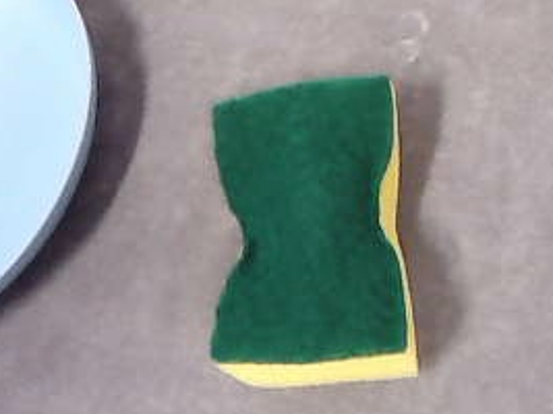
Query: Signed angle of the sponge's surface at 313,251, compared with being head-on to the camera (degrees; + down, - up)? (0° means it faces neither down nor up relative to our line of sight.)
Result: -18
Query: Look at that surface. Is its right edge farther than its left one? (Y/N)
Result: N
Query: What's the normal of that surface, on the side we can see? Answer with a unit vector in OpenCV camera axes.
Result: x=-0.27, y=-0.34, z=-0.90
